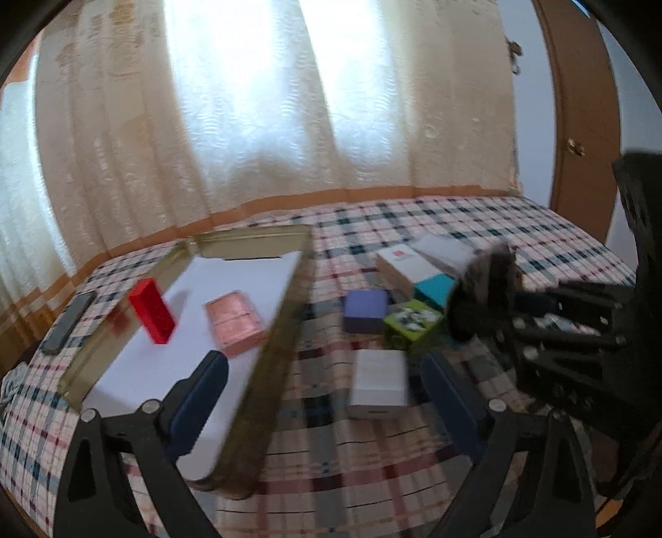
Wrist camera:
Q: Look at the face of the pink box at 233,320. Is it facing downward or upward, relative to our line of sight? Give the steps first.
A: Normal (right, down, forward): x=-0.03, y=-0.84, z=-0.53
Result: Up
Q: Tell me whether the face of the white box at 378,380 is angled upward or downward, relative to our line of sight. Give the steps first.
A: Normal (right, down, forward): x=-0.11, y=-0.85, z=-0.52
Result: Up
